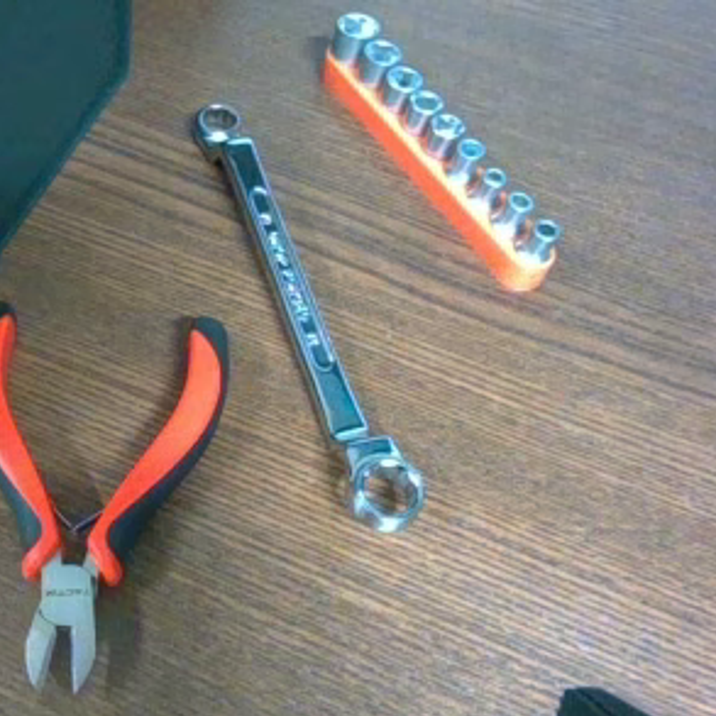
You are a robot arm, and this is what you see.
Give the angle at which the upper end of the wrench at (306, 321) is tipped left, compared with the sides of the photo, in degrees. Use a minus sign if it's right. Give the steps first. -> Ends: upper (216, 102); lower (392, 532)
Result: 22
